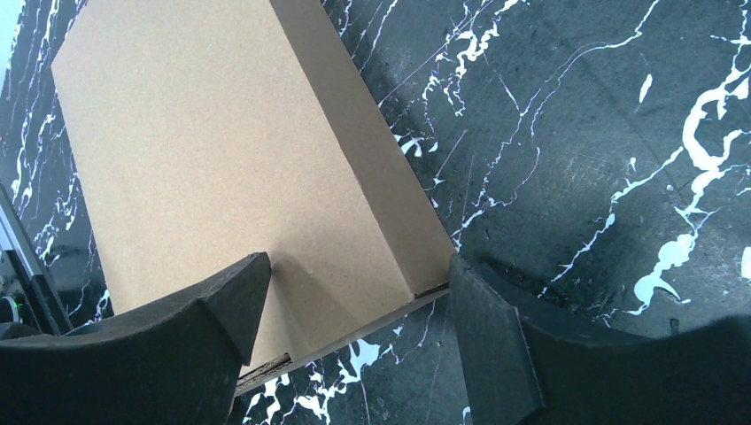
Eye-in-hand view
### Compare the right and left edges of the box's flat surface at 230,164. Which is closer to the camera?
the right edge

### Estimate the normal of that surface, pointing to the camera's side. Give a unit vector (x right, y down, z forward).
[-0.49, -0.01, -0.87]

